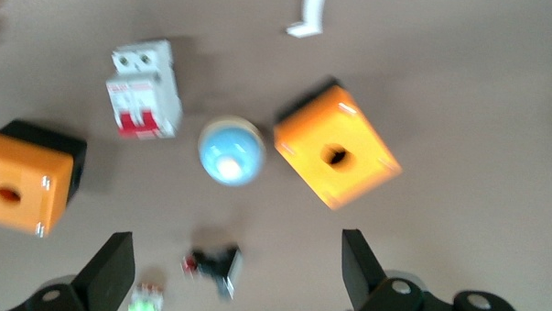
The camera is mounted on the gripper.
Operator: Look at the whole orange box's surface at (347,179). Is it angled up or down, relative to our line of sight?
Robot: down
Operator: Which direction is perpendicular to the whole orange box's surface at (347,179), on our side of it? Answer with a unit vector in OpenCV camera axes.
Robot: (0.03, 0.52, -0.86)
